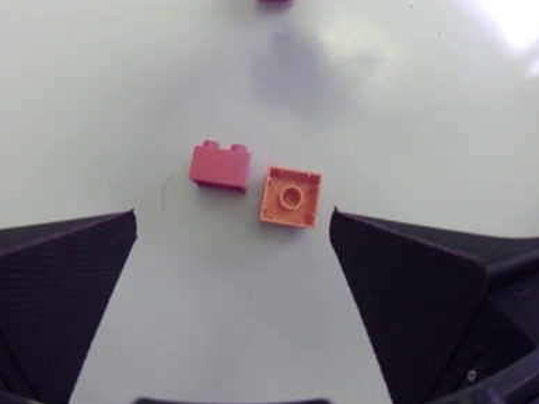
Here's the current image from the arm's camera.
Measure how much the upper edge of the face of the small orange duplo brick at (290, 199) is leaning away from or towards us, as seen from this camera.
Away from us by 4°.
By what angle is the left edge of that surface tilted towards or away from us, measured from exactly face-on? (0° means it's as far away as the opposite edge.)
0°.
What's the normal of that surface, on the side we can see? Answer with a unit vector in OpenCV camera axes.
[-0.07, -0.06, -1.00]
